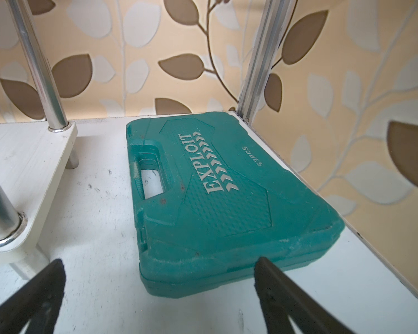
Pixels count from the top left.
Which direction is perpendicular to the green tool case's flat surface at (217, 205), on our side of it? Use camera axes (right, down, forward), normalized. x=0.17, y=-0.76, z=-0.62
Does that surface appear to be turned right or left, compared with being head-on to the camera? right
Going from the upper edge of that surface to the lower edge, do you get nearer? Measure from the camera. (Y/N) Y
